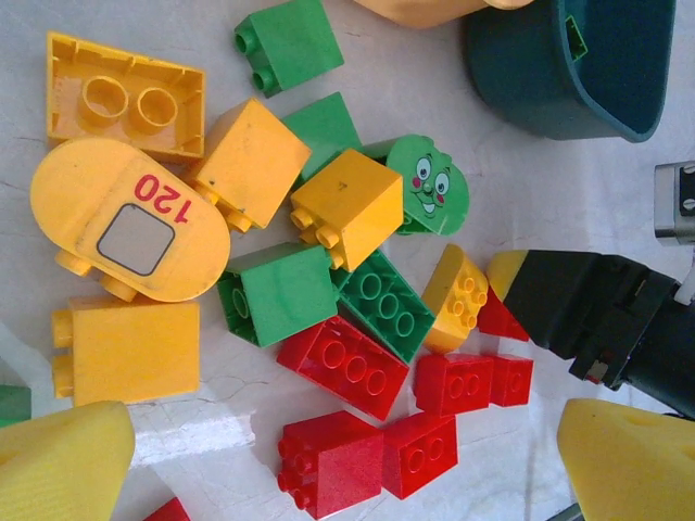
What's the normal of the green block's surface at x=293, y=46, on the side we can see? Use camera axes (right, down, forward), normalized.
(0.59, 0.07, -0.80)
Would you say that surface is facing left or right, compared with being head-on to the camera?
right
